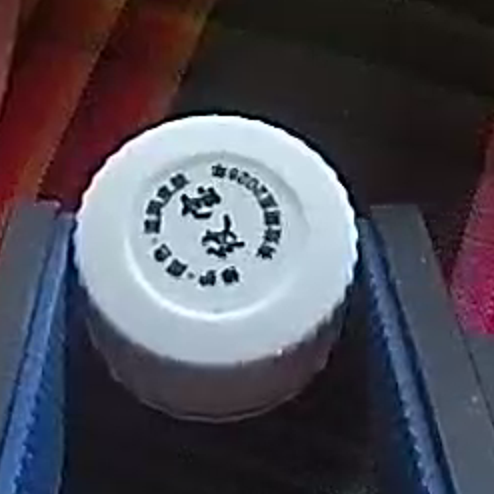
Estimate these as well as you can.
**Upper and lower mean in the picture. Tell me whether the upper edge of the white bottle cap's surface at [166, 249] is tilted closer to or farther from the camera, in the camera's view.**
farther

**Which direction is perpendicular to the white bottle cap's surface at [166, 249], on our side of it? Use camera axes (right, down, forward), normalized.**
[0.01, -0.39, -0.92]

